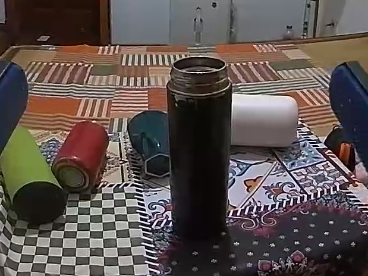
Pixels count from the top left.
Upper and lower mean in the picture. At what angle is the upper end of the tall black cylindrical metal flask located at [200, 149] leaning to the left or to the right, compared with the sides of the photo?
0°

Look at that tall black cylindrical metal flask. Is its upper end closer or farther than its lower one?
closer

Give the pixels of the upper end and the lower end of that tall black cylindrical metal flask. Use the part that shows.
[200, 56] and [199, 240]

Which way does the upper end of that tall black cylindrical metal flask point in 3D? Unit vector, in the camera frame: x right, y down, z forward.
(-0.01, -0.87, -0.48)

